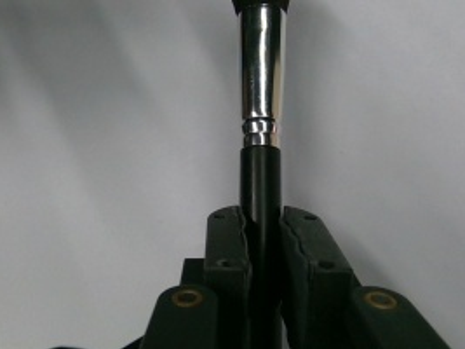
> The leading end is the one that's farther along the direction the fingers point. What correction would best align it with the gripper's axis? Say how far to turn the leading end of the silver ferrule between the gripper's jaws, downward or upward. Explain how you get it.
Ends: upper (265,5); lower (258,145)
Axis, lower to upper (right, down, forward): [0.05, -0.98, 0.18]
Fingers: [-0.03, -0.22, 0.98]
Result: Turn it downward by 67 deg.
